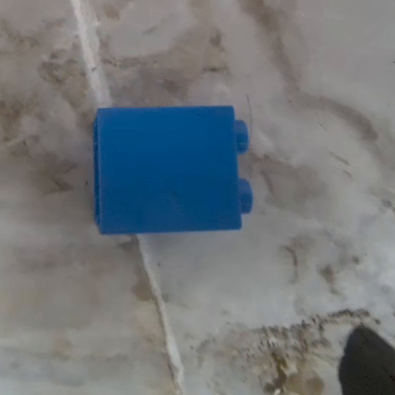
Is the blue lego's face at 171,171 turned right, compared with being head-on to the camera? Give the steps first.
Normal (right, down, forward): (0.24, 0.05, -0.97)
Result: yes

